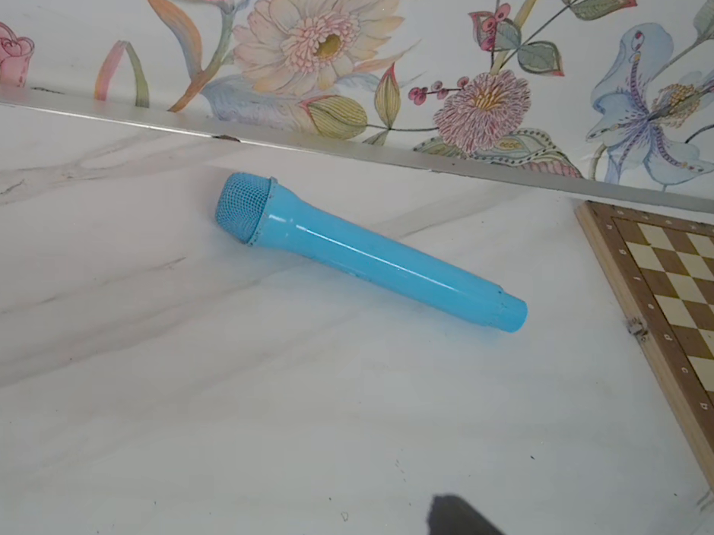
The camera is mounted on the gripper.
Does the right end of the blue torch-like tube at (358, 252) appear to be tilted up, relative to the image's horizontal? no
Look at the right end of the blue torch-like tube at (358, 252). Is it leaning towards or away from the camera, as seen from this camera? away from the camera
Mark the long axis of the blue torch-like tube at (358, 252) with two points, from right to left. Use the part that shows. (525, 320) and (220, 196)
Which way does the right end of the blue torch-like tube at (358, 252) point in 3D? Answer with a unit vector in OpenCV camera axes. (0.86, 0.34, 0.38)
